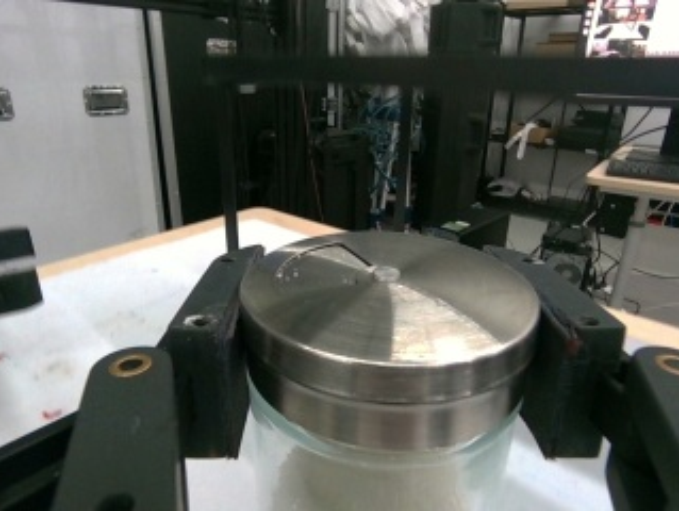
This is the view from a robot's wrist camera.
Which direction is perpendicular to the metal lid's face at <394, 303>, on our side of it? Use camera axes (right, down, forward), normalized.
[0.03, -0.90, -0.44]
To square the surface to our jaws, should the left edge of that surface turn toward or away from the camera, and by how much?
Turn it 1 degree away from the camera
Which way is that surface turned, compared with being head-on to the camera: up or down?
Up
